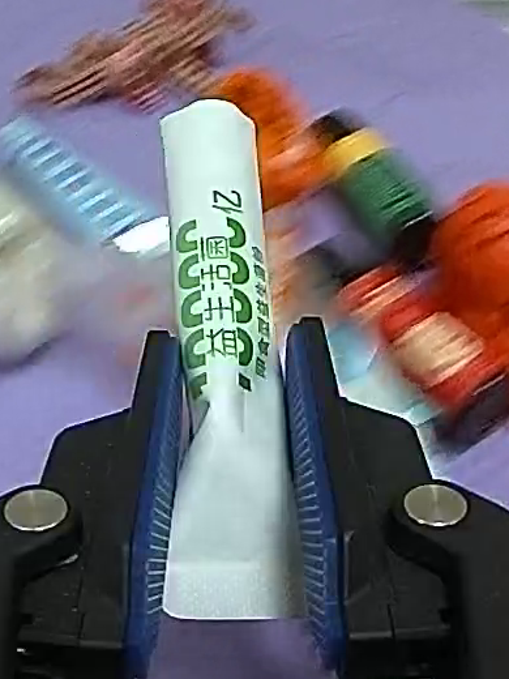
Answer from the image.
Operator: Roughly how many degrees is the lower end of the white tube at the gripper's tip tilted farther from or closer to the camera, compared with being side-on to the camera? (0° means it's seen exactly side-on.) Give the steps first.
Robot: Ends: lower (245, 618); upper (212, 100)
Axis, upper to lower (right, down, forward): x=0.07, y=0.89, z=-0.46
Result: Closer to the camera by 29 degrees.
